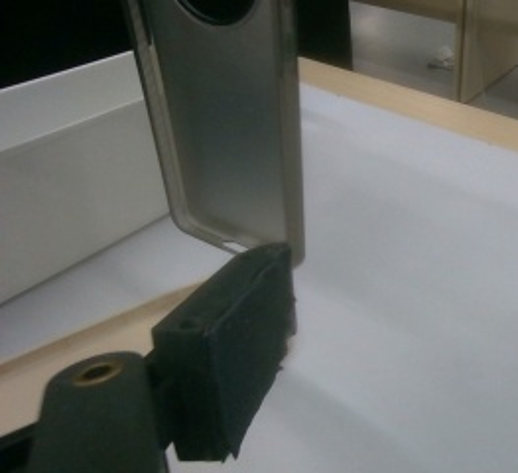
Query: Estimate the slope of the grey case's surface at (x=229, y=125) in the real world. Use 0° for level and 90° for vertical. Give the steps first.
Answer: Normal (right, down, forward): x=-0.65, y=0.47, z=-0.60
Up: x=-0.24, y=-0.73, z=-0.64
Result: 79°.
